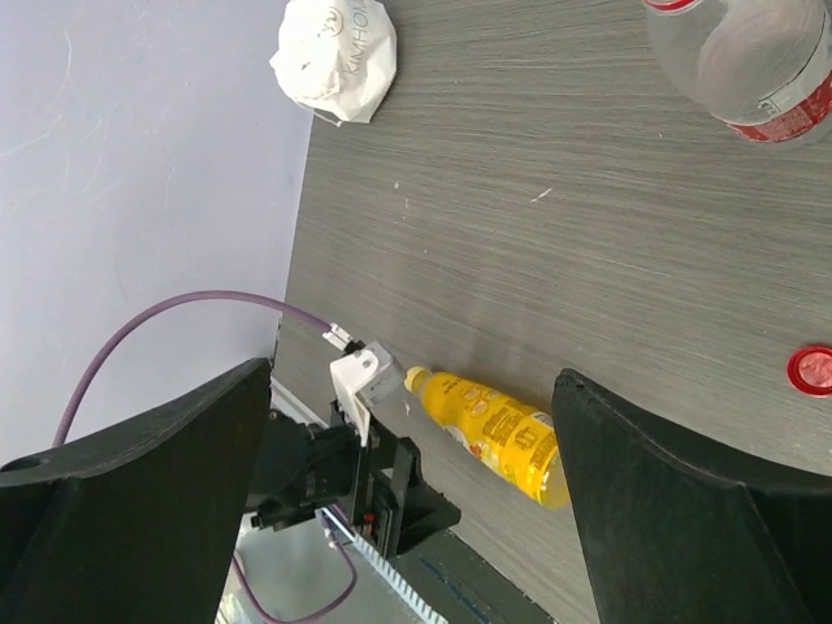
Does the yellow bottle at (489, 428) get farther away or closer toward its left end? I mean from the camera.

farther away

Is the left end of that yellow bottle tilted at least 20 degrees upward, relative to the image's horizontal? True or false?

true

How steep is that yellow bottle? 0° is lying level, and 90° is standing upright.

12 degrees

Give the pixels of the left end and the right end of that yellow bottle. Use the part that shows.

(411, 369) and (574, 492)

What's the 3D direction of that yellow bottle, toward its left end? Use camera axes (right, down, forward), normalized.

(-0.50, -0.28, 0.82)

